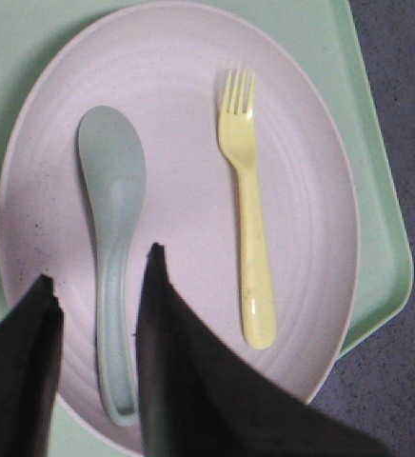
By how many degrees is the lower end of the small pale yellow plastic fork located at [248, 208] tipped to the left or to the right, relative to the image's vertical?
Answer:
7° right
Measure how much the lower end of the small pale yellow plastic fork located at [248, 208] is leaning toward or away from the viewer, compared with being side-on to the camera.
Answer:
2° toward
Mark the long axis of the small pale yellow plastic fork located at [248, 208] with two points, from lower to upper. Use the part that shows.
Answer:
[266, 347] and [232, 71]
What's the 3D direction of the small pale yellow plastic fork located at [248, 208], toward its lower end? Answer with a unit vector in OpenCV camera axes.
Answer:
(0.11, 0.99, 0.00)
